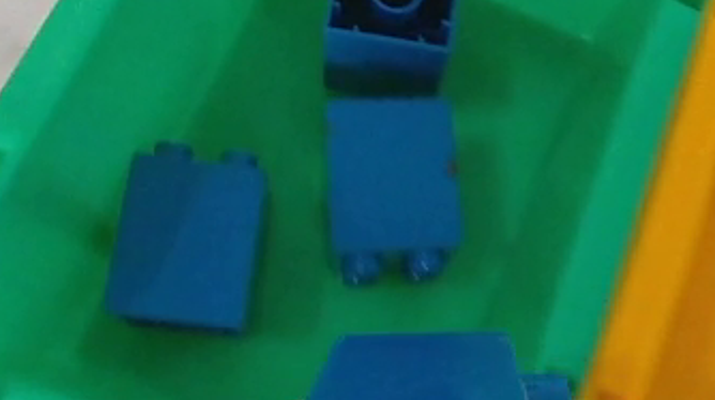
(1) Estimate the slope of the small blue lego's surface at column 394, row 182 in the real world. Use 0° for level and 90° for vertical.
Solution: 2°
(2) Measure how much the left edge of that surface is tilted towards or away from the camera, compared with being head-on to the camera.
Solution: towards by 2°
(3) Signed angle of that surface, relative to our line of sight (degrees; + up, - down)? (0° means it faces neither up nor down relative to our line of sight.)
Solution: 16
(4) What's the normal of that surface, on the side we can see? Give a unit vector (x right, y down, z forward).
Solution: (0.00, -0.26, -0.97)
